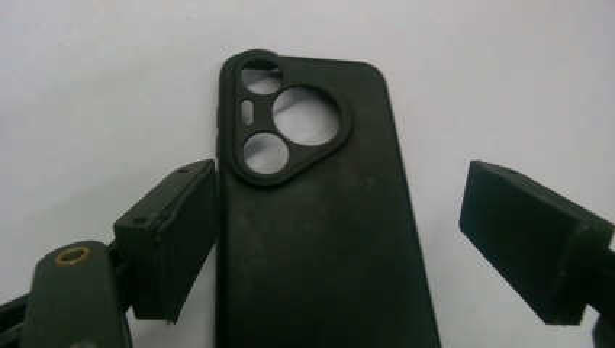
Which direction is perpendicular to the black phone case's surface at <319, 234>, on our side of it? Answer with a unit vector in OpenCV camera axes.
(0.18, -0.35, -0.92)

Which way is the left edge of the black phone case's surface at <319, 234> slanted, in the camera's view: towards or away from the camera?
towards the camera

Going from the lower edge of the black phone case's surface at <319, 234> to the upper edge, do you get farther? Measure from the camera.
yep

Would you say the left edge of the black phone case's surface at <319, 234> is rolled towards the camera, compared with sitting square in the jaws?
yep

